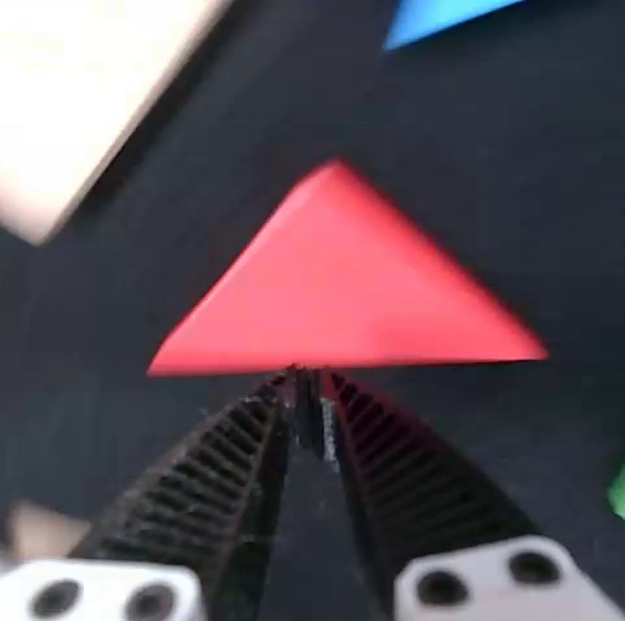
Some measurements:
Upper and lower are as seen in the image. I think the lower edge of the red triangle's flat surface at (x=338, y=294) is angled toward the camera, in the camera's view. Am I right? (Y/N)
N

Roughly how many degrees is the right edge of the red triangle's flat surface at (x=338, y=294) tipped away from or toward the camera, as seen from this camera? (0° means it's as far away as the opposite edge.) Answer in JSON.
{"direction": "toward", "degrees": 4}

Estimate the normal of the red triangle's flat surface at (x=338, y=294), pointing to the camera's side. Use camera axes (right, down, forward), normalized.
[-0.10, 0.52, -0.85]

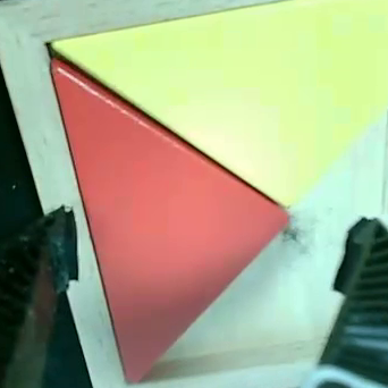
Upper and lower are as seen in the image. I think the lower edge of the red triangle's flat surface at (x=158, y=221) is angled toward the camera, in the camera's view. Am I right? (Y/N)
N

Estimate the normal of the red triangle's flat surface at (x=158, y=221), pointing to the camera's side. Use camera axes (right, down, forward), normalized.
[0.19, 0.48, -0.86]

